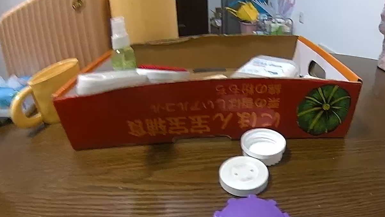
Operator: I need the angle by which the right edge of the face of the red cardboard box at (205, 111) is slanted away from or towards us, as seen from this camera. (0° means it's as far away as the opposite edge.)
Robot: towards by 3°
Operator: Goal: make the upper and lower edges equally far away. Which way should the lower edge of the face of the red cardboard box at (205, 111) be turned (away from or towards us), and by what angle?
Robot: turn it towards us by 32°
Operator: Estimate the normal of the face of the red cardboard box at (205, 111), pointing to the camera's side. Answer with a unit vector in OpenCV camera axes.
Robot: (-0.08, 0.52, -0.85)
